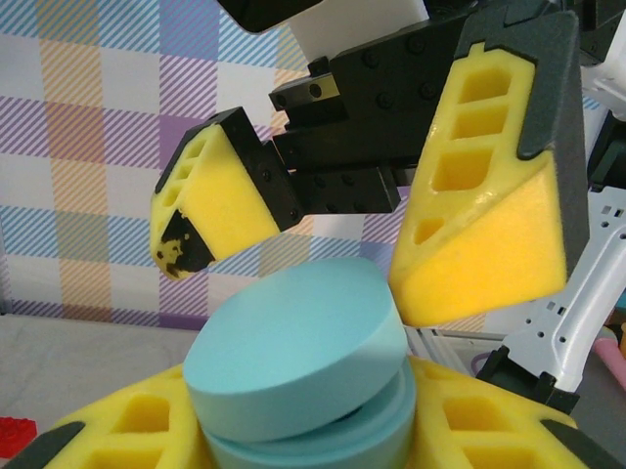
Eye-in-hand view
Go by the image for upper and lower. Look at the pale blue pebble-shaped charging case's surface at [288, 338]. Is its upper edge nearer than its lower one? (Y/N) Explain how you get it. Normal (right, down, forward): x=-0.28, y=-0.94, z=-0.18
Result: N
